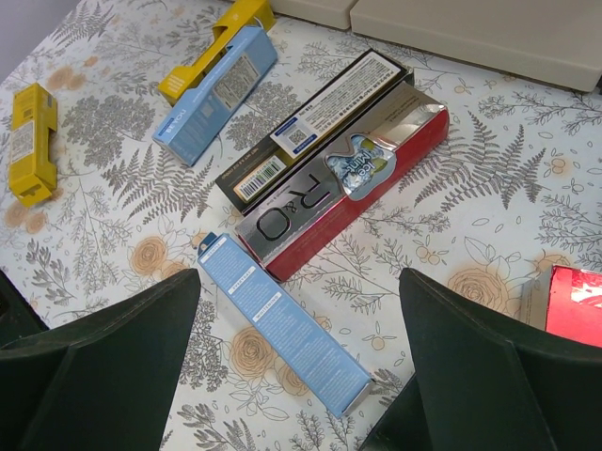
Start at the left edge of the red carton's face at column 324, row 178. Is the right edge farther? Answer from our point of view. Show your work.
Normal (right, down, forward): [-0.28, -0.39, -0.88]
Result: Nope.
